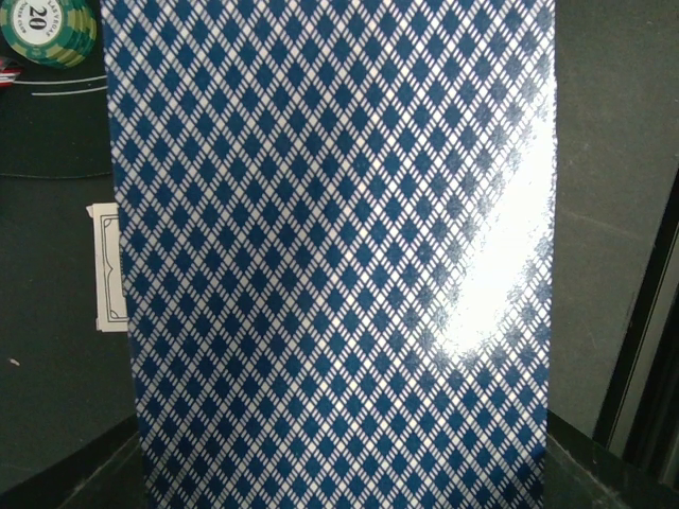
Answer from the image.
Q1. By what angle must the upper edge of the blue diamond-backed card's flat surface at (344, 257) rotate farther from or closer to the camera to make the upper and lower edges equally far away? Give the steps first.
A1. Normal (right, down, forward): x=-0.04, y=0.11, z=-0.99
Result: Turn it 7 degrees farther from the camera.

